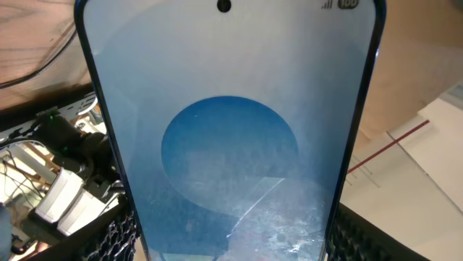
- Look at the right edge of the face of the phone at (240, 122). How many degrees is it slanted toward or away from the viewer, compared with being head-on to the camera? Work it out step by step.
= Normal (right, down, forward): [-0.05, 0.42, -0.90]
Result: Toward by 1°
